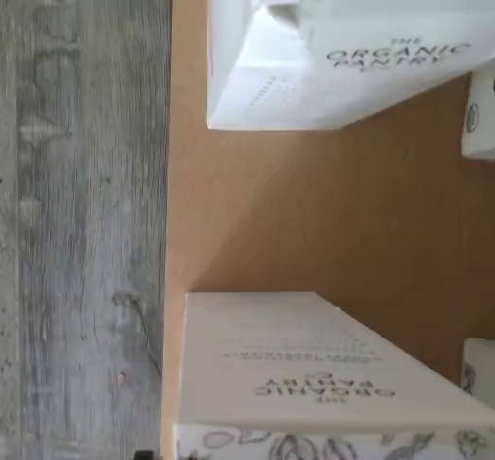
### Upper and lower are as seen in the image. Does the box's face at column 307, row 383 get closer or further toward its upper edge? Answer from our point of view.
Further

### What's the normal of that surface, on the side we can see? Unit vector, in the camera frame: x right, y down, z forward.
[-0.01, -1.00, -0.03]

